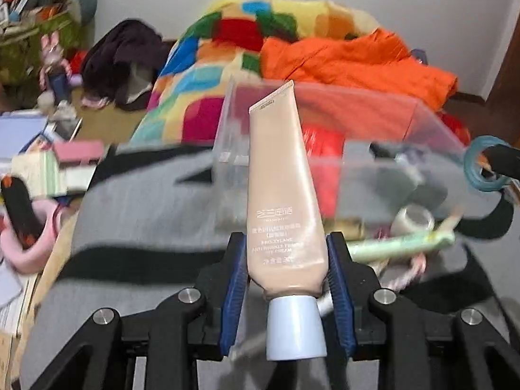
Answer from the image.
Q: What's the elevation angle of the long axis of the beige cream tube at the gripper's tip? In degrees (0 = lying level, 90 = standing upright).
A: 11 deg
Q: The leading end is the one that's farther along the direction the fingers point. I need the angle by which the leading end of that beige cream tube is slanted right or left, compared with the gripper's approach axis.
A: left by 5 deg
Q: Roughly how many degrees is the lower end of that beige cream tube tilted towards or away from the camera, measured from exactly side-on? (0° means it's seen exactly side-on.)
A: towards the camera by 39 deg
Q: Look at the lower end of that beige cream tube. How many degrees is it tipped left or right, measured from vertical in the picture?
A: right by 5 deg
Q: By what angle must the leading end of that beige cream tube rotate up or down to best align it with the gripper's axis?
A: turn it down by 34 deg
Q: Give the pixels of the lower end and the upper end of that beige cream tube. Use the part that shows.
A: [296, 359] and [272, 82]
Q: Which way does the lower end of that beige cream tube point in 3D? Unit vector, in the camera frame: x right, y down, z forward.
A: [0.02, 0.81, -0.58]
